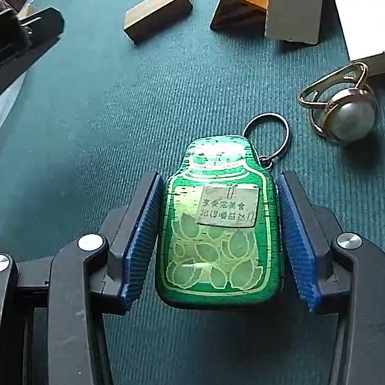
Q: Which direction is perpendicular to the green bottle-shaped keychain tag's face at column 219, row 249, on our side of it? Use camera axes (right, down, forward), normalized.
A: x=-0.15, y=-0.27, z=-0.95
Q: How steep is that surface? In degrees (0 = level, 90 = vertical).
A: 24 deg
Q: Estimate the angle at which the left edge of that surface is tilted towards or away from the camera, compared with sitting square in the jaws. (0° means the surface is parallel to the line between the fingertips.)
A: 4 deg away
